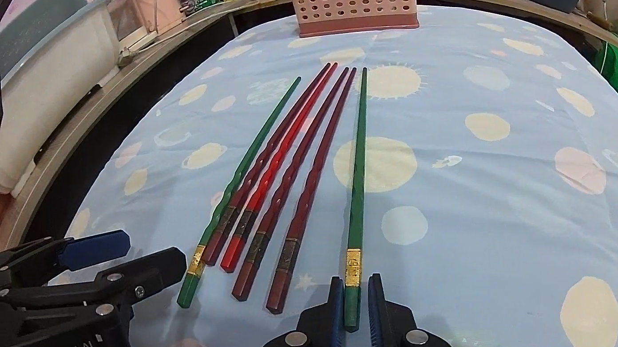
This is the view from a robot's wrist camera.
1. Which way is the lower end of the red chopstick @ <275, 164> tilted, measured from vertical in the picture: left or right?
Left
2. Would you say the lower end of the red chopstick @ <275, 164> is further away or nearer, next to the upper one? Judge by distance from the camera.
Nearer
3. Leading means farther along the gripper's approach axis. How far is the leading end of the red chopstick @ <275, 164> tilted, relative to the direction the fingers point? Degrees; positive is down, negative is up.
-43
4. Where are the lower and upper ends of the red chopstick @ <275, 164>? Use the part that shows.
<225, 270> and <336, 63>
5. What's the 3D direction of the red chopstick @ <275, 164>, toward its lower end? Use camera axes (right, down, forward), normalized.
[-0.31, 0.73, -0.61]
